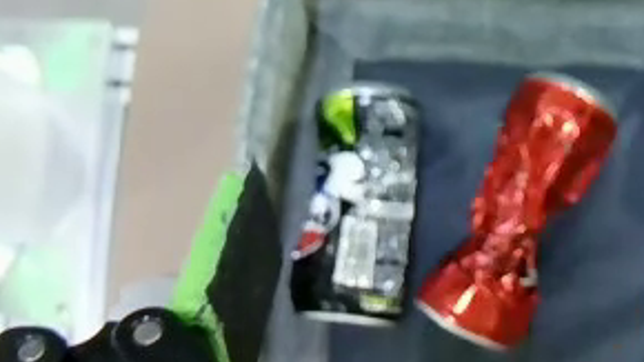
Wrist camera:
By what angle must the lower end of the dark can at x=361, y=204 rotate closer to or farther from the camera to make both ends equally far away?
Turn it farther from the camera by 7 deg.
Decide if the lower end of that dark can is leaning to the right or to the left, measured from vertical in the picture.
To the left.
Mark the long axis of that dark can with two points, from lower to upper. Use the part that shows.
x=343, y=323 and x=380, y=84
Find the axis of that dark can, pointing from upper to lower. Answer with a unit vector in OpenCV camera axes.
[-0.17, 0.98, -0.14]
